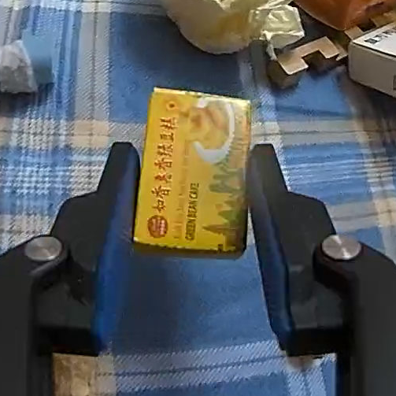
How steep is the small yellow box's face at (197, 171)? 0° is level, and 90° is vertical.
11°
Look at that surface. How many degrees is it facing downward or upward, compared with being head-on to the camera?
14° up
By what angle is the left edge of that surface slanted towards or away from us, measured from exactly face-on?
8° towards
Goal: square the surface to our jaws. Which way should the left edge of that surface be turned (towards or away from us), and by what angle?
turn it 7° away from us
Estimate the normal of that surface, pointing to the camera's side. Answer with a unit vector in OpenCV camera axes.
x=0.13, y=-0.19, z=-0.97
